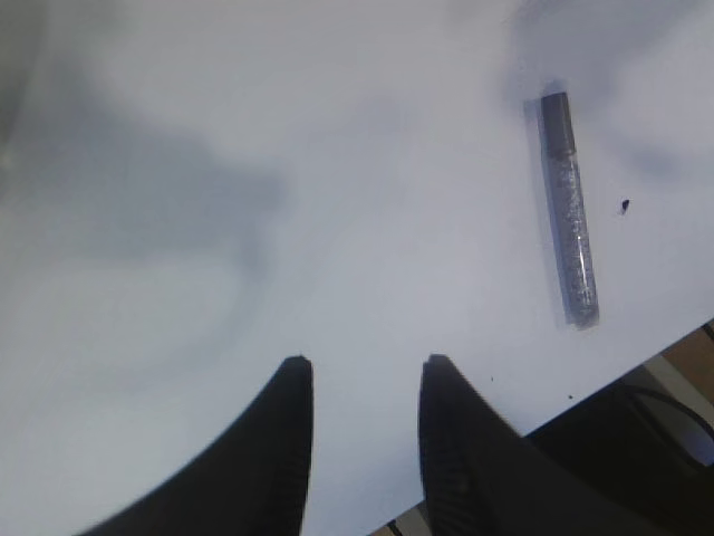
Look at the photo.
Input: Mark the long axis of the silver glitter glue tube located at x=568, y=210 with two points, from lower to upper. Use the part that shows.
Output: x=584, y=326 and x=553, y=94
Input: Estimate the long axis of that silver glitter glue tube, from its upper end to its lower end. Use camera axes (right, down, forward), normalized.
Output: x=0.19, y=0.97, z=0.18
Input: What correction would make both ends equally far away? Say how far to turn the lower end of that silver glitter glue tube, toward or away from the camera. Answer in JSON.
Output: {"turn": "toward", "degrees": 8}
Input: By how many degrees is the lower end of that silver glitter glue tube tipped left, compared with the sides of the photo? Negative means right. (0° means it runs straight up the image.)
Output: -8
